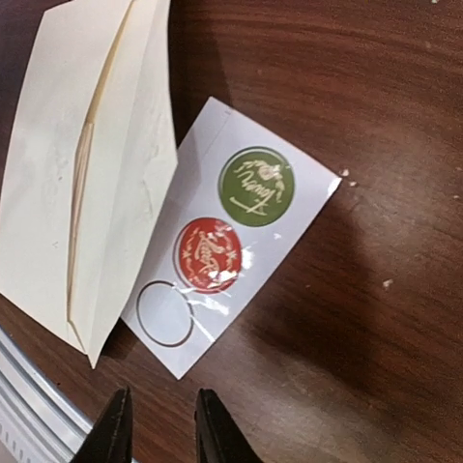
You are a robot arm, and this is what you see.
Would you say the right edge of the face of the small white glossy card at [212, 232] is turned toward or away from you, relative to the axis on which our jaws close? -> Toward me.
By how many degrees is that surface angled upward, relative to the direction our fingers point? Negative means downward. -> 24
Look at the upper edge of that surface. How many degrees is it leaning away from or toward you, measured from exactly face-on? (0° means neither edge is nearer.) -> 0 degrees.
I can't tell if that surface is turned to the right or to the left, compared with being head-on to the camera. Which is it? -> To the left.
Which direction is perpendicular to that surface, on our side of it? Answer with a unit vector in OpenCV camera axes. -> (-0.34, 0.01, -0.94)
